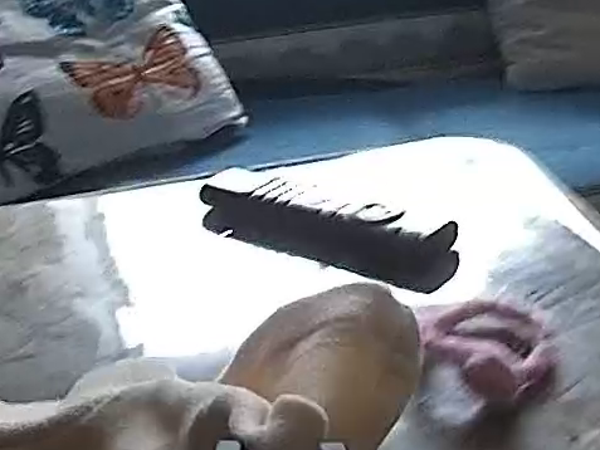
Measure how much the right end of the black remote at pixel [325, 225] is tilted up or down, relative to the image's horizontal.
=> 16 degrees down.
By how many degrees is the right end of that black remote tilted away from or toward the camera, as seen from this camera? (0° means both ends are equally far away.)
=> 37 degrees toward the camera.
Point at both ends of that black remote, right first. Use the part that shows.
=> [450, 260] and [200, 190]
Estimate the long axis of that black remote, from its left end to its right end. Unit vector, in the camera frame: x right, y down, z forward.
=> x=0.76, y=0.21, z=-0.62
